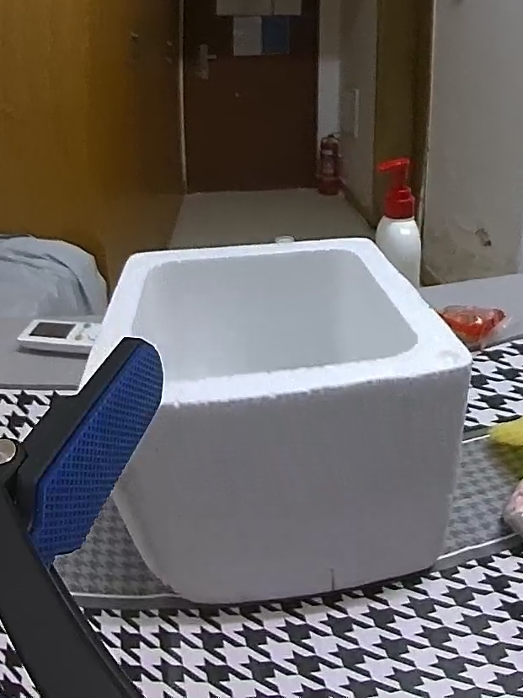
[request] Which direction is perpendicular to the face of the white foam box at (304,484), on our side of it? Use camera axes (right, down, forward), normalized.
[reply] [0.11, 0.51, -0.85]
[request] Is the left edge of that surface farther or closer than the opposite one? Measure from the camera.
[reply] Closer
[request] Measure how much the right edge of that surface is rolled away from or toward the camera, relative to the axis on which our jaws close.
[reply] 17° away
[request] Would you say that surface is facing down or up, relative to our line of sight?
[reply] Down
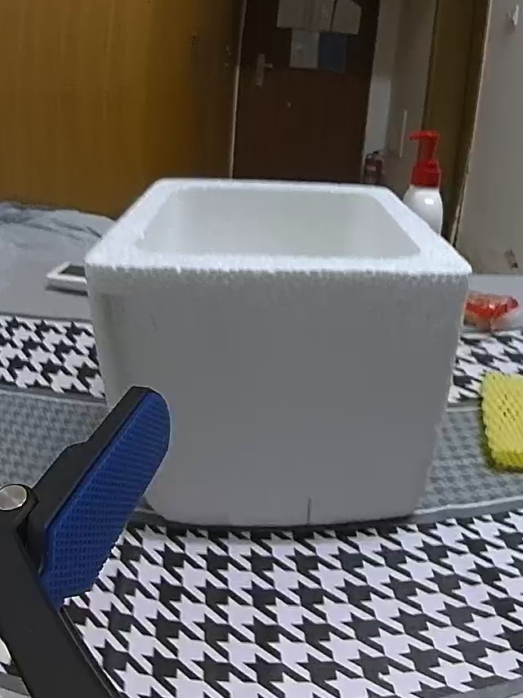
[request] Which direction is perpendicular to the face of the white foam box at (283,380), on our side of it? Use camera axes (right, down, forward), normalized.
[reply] [0.00, 0.50, -0.86]
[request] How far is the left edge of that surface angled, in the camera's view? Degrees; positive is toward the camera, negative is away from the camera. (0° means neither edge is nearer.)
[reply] 3
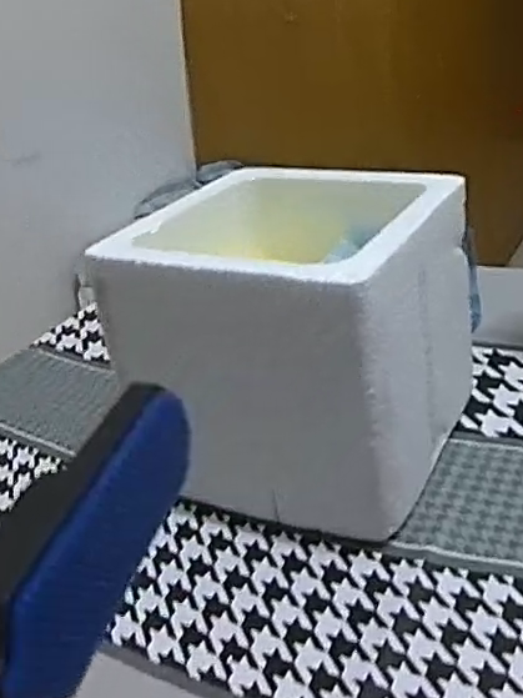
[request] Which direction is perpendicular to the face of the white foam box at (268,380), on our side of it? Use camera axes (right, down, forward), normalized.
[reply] [-0.48, 0.46, -0.75]
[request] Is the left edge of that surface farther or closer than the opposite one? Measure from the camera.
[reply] Farther
